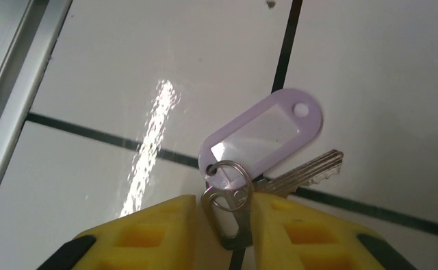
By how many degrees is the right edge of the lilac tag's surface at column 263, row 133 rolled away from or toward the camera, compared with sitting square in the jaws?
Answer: toward by 5 deg
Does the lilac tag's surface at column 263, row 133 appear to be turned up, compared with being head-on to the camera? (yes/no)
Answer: yes
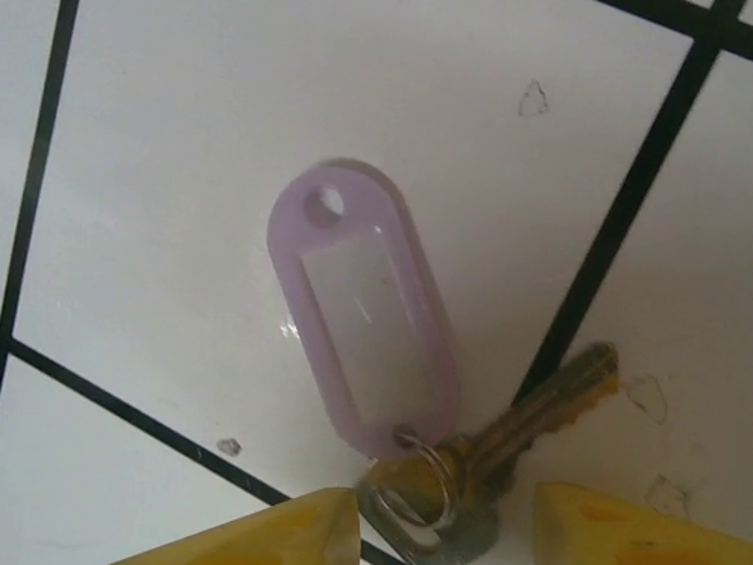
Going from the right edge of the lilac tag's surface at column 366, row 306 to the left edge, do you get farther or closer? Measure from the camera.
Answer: farther
